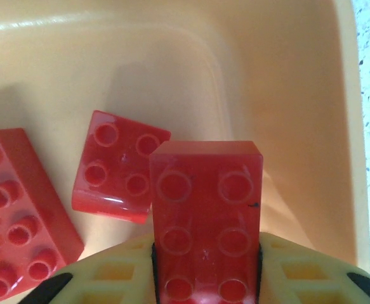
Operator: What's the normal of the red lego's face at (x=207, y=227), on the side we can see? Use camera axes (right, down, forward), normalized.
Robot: (-0.11, 0.18, -0.98)
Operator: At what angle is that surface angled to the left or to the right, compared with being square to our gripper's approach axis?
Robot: to the left by 2°
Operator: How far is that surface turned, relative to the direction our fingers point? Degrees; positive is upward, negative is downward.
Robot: 15
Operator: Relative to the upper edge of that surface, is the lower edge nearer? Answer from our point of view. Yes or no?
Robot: no
